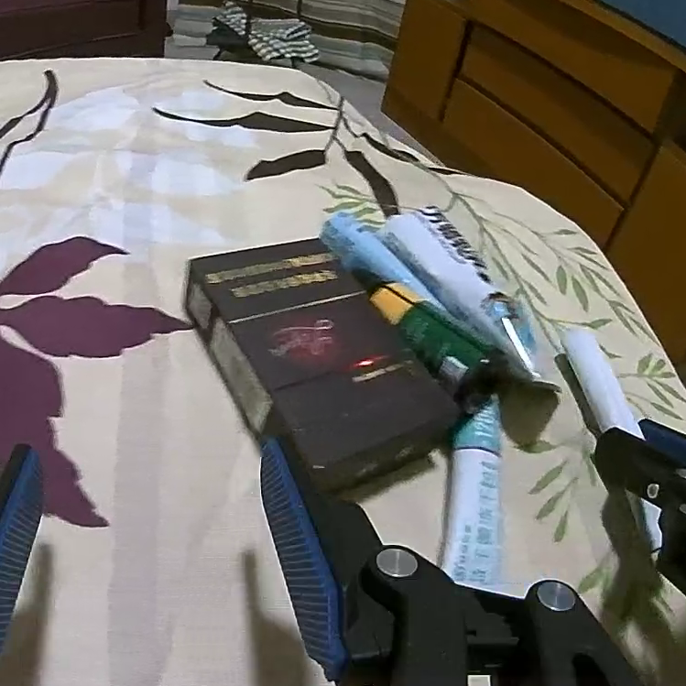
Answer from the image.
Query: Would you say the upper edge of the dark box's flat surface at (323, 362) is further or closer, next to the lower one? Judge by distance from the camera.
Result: further
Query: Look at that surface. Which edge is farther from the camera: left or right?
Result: right
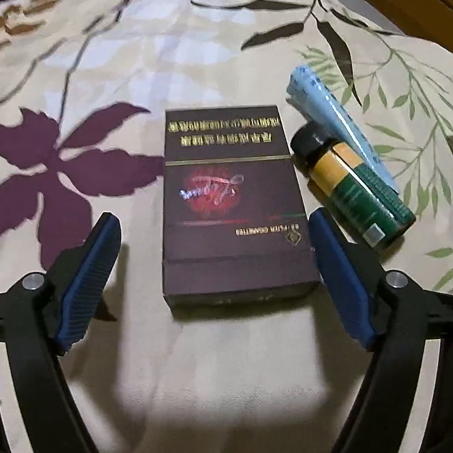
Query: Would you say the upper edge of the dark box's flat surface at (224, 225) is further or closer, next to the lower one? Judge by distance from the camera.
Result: further
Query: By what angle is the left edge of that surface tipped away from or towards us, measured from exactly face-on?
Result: towards by 3°
